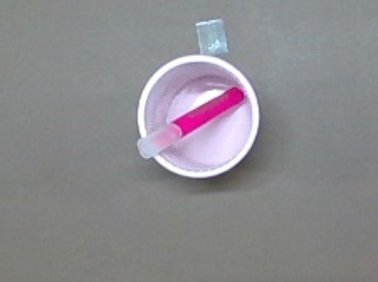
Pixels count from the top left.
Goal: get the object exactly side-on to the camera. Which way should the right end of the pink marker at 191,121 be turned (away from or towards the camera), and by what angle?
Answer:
turn it 42° towards the camera
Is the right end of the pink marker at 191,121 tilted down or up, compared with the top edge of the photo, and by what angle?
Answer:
30° up
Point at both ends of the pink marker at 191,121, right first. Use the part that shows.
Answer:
243,91 and 139,152
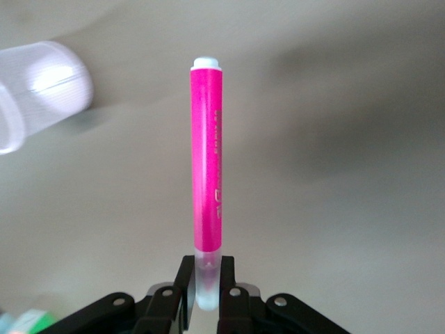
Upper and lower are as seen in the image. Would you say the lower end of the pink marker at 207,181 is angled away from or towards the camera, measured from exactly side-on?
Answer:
away
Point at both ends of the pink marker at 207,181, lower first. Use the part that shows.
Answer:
209,310 and 205,58
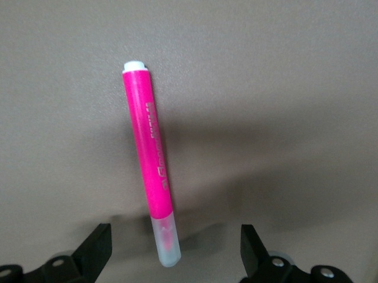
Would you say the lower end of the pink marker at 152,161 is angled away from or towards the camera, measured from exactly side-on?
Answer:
away
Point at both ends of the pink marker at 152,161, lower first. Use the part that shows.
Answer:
170,266 and 135,60
